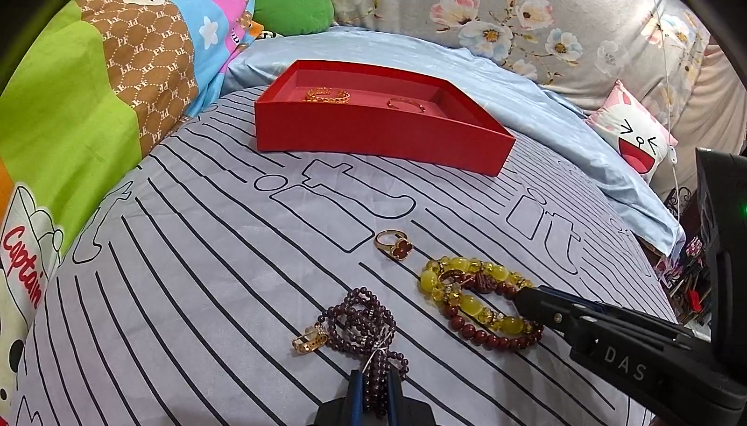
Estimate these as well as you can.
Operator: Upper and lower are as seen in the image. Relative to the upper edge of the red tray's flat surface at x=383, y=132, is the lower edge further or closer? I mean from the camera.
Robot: Further.
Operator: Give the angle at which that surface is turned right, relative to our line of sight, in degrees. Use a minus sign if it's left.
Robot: 7
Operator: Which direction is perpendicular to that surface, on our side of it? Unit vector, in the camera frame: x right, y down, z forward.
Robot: [0.08, 0.66, -0.75]
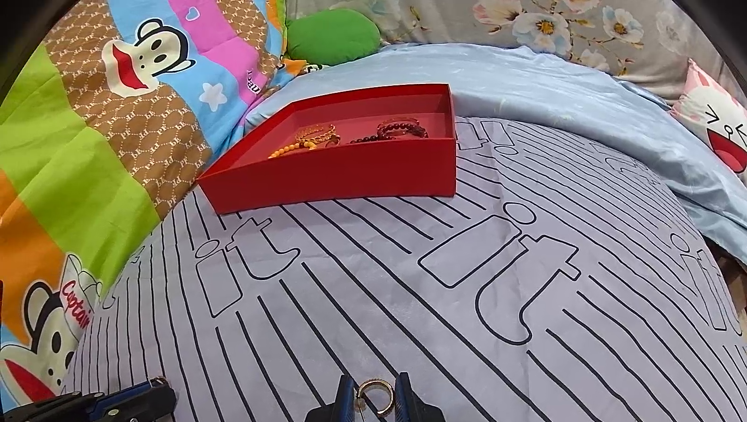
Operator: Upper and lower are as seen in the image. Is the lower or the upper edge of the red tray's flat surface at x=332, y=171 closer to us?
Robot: The upper edge.
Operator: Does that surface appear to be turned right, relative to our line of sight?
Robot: Nope.
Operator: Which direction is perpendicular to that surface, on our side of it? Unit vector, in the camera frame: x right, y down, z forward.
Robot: [-0.18, 0.61, -0.77]
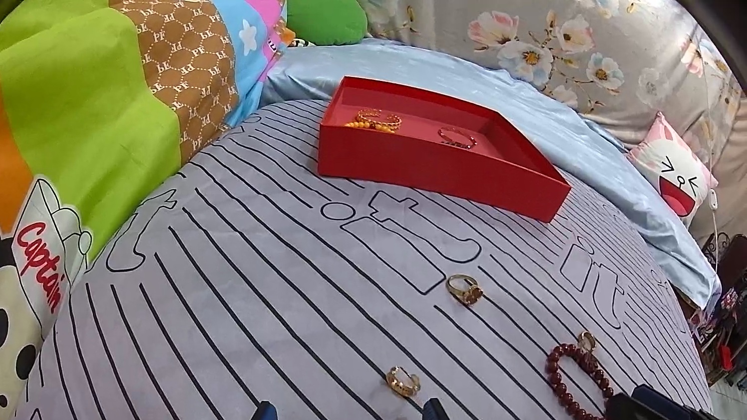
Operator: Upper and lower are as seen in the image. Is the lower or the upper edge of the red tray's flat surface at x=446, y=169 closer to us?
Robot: The upper edge.
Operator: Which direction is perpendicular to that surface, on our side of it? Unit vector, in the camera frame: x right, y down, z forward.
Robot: [-0.01, 0.60, -0.80]
